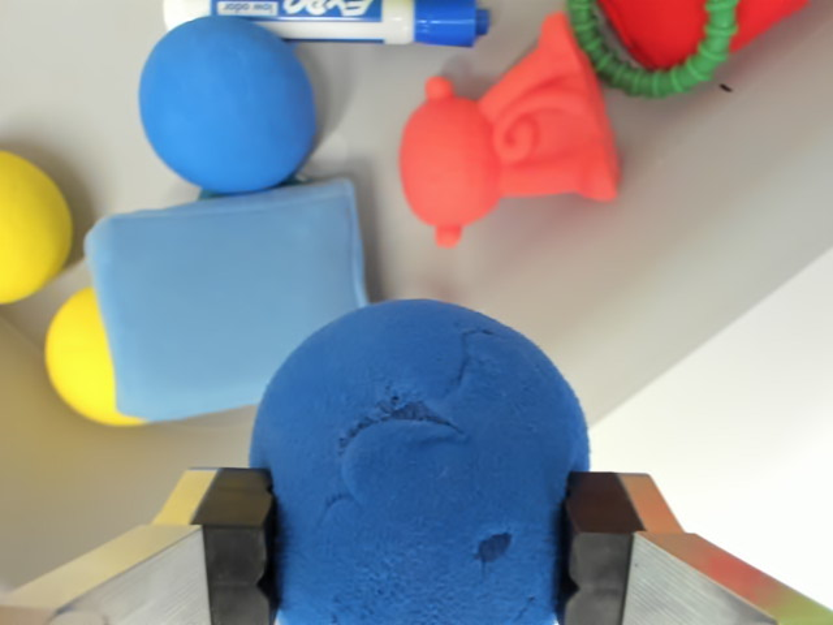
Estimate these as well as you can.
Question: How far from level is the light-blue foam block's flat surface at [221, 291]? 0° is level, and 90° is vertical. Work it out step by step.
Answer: Normal (right, down, forward): [0.40, -0.10, -0.91]
Up: [-0.02, 0.32, -0.95]
Result: 34°

